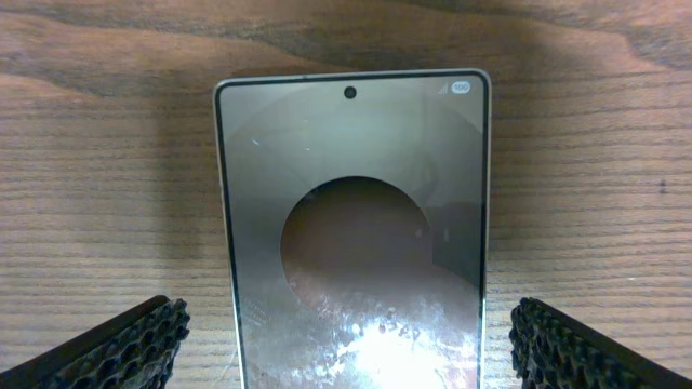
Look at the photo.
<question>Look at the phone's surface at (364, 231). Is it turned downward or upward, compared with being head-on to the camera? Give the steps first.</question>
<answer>Normal (right, down, forward): [-0.02, 0.19, -0.98]
Result: down</answer>
